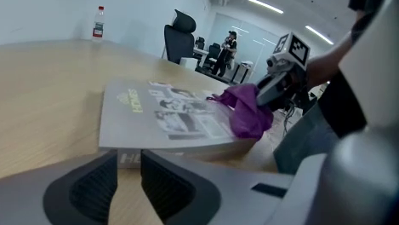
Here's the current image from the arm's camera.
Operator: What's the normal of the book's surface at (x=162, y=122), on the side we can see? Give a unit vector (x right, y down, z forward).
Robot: x=0.45, y=-0.78, z=-0.43
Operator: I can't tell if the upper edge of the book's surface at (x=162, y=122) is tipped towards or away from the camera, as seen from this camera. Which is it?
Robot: away
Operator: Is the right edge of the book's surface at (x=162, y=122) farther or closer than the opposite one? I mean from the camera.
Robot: farther
